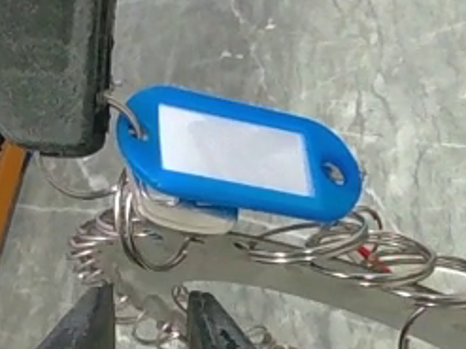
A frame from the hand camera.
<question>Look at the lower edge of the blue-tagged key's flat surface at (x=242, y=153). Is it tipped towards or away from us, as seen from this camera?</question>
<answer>Towards us.</answer>
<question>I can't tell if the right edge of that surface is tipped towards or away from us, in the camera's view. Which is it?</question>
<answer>Away from us.</answer>
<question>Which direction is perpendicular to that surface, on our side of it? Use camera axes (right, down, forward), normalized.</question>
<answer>(0.40, -0.46, -0.79)</answer>
